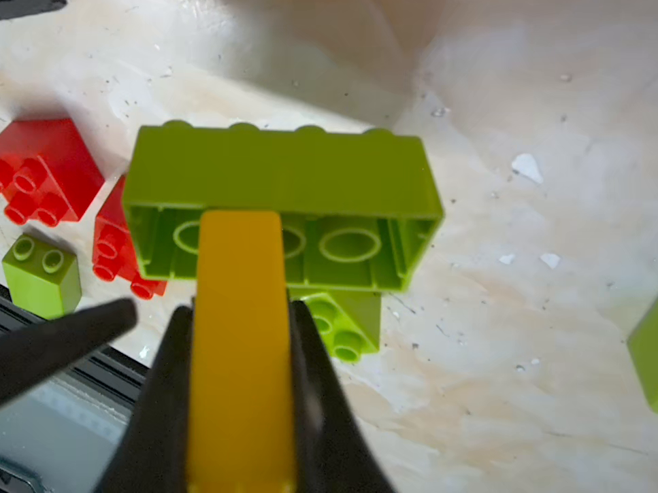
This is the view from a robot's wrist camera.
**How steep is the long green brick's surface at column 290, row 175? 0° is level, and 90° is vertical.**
78 degrees

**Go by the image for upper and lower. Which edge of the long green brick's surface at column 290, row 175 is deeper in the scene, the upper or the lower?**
The upper edge

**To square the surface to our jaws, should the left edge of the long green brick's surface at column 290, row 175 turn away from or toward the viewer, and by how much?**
0 degrees

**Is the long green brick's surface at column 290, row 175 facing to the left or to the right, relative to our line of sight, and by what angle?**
6 degrees to the right

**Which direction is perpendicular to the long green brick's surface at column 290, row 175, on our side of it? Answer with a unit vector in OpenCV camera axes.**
(0.16, -0.39, -0.91)

